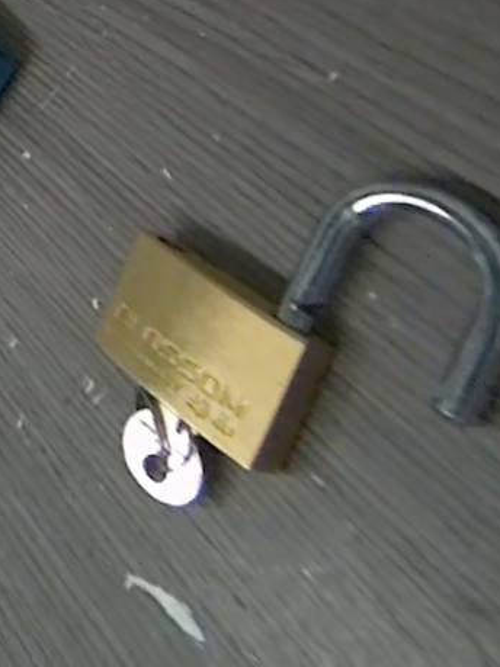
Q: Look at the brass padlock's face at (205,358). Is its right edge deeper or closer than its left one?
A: closer
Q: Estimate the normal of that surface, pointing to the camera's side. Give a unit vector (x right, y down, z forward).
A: [-0.57, -0.04, -0.82]
